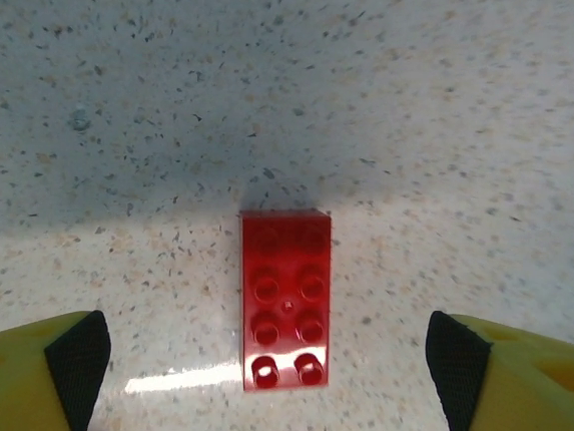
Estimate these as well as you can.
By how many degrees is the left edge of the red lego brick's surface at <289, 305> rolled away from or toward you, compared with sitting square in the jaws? 10 degrees toward.
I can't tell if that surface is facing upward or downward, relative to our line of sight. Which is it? Down.
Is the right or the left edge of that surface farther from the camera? Right.
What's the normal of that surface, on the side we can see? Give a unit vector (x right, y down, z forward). (0.21, 0.14, -0.97)
